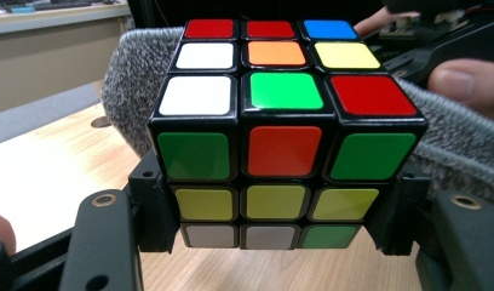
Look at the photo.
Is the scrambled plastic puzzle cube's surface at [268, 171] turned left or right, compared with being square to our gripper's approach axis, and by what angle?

left by 1 degree

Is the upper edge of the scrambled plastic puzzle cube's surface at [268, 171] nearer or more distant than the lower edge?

nearer

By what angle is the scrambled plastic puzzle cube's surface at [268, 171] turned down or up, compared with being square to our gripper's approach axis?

down by 26 degrees

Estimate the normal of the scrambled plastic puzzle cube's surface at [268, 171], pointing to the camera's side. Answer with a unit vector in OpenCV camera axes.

(0.01, 0.69, -0.72)

